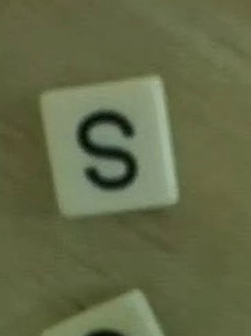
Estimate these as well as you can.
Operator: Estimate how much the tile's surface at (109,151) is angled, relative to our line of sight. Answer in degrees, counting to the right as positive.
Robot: -12
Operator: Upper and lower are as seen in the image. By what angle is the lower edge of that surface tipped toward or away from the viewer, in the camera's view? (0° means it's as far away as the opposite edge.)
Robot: 4° away
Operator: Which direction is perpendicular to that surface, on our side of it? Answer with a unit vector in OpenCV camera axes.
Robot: [-0.19, 0.09, -0.98]
